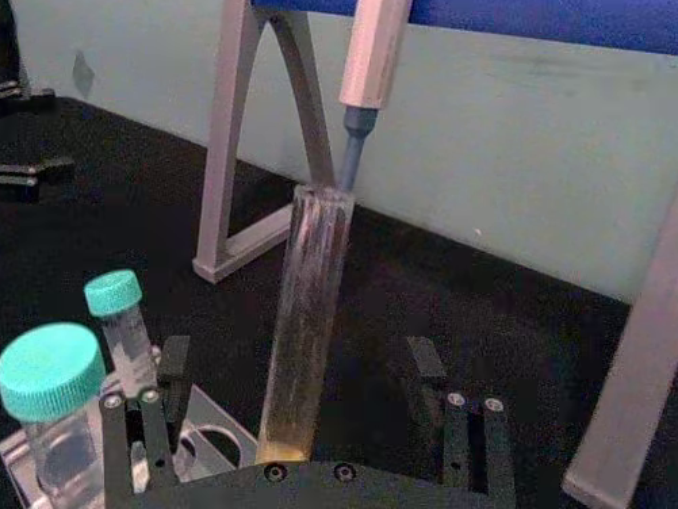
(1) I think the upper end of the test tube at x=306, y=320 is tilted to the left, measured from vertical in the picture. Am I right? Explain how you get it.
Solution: Ends: upper x=328, y=187; lower x=280, y=467
Result: no
